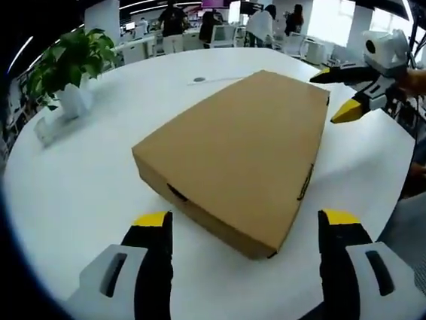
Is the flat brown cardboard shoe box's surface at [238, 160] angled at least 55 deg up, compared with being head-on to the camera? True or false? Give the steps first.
Normal (right, down, forward): (-0.07, -0.65, -0.76)
Result: False
